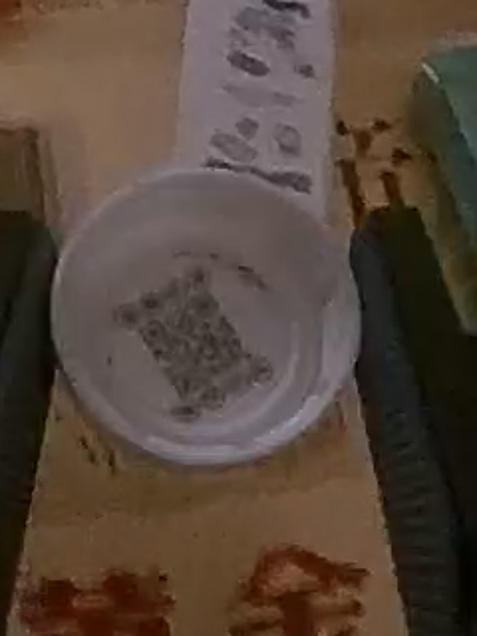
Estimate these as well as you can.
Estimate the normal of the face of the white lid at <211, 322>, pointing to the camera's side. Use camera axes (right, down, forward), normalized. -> [0.09, -0.18, -0.98]
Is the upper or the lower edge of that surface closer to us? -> Lower.
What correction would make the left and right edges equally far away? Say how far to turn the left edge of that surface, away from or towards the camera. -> Turn it 4° away from the camera.
